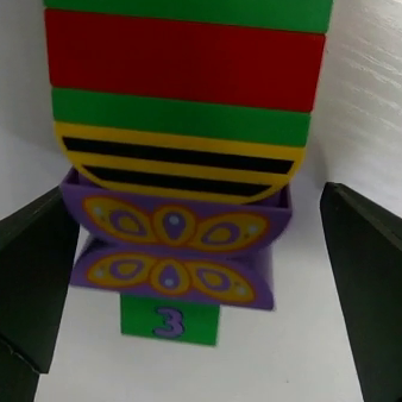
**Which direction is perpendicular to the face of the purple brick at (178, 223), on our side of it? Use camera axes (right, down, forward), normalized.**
(-0.09, 0.60, -0.79)

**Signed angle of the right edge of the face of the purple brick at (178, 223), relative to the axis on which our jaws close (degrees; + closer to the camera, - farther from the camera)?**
5

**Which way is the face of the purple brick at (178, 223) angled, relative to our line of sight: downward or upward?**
Down

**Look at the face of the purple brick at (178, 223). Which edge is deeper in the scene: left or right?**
Left

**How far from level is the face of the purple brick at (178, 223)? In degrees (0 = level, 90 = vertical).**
1 deg

